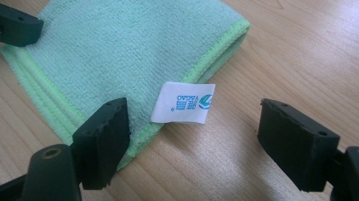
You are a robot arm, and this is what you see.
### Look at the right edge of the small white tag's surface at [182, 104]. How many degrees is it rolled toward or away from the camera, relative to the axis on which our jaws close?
1 degree toward

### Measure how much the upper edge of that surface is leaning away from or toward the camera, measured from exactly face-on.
1 degree away

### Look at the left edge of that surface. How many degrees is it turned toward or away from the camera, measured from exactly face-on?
0 degrees

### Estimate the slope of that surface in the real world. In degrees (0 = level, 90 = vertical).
22 degrees

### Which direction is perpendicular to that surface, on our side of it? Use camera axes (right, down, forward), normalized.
x=-0.01, y=-0.05, z=-1.00

